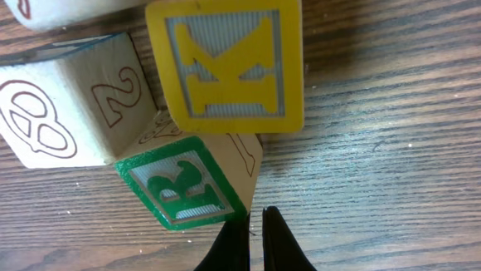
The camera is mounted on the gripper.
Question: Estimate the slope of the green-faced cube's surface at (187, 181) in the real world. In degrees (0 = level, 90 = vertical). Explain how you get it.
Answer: Normal (right, down, forward): x=-0.15, y=0.53, z=-0.84
Up: x=-0.19, y=0.54, z=-0.82
Result: 3 degrees

